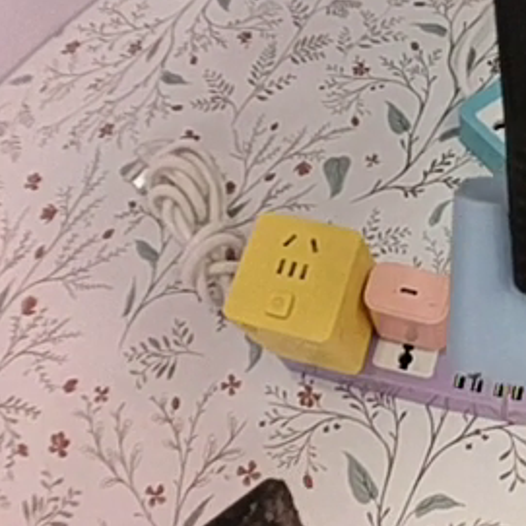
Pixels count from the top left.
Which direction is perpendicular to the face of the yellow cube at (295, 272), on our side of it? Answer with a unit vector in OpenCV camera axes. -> x=-0.36, y=-0.40, z=-0.84
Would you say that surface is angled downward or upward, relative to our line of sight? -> Up.
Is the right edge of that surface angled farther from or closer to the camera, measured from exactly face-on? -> Closer.
